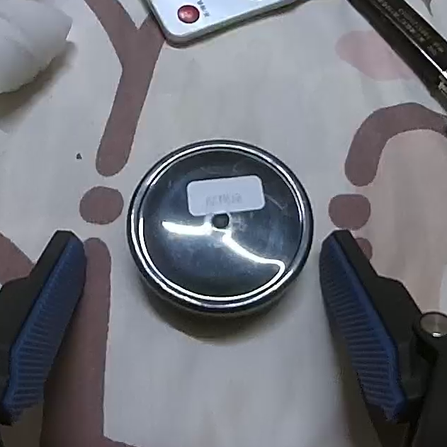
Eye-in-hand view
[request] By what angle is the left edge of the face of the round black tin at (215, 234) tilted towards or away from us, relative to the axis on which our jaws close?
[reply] 1° away
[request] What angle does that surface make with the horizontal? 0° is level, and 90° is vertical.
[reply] 3°
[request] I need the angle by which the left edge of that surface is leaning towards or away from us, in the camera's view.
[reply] 2° towards
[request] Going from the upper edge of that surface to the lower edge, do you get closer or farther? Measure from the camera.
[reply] Closer
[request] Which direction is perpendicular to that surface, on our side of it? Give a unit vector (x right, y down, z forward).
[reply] x=0.05, y=-0.29, z=-0.96
